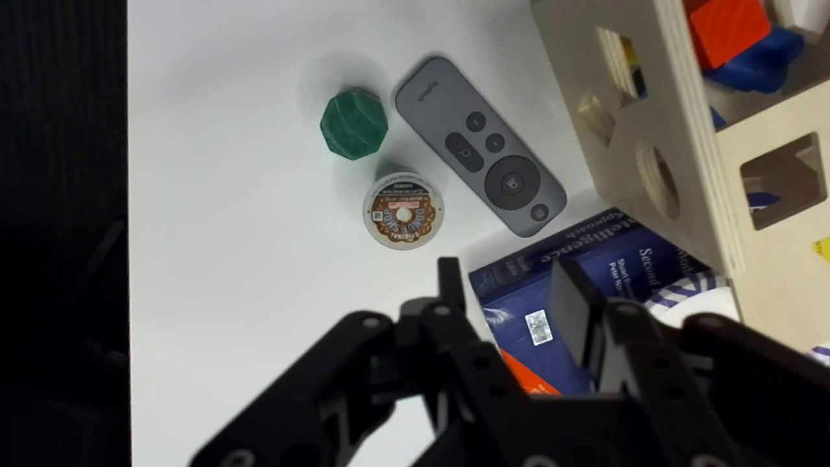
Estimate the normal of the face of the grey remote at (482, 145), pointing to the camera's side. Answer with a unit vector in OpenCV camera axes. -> x=0.05, y=0.33, z=-0.94
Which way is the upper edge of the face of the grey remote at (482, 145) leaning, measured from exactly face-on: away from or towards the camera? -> Towards.
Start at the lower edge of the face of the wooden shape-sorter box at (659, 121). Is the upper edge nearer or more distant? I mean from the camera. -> Nearer.
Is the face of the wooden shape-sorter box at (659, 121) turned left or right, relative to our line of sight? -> Left.
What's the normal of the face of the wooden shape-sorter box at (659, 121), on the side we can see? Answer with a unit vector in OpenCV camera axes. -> x=-0.90, y=0.42, z=0.10
